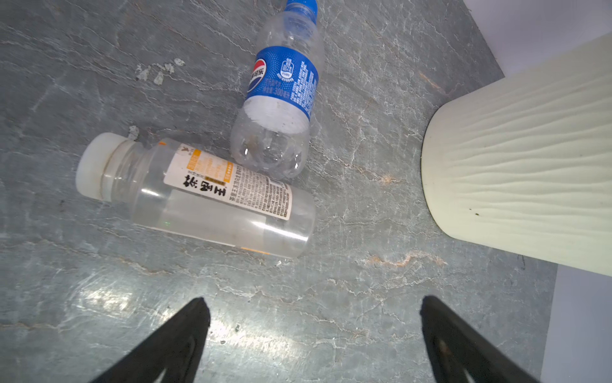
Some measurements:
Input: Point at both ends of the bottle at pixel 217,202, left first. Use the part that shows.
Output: 80,159 and 312,232
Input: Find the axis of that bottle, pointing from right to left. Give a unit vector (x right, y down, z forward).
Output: (-0.86, -0.32, -0.40)
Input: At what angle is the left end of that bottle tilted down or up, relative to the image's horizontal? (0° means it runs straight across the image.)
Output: 17° up
